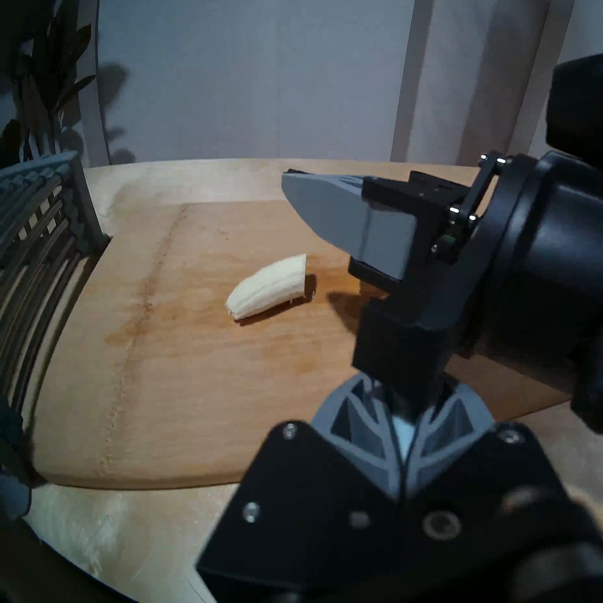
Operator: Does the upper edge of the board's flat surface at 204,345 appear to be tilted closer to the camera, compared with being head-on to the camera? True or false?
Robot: False
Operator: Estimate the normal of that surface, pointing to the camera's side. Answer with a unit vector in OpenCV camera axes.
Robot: x=-0.04, y=-0.72, z=-0.69
